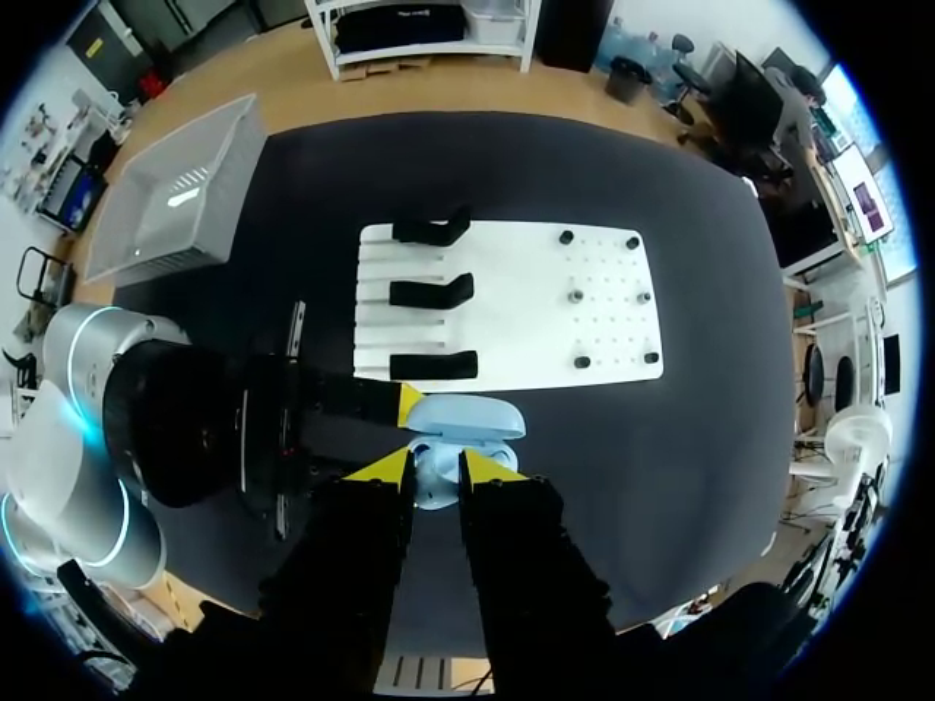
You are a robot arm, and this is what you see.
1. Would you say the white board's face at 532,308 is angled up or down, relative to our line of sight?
Up
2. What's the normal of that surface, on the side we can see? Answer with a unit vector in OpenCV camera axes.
(0.06, -0.12, -0.99)
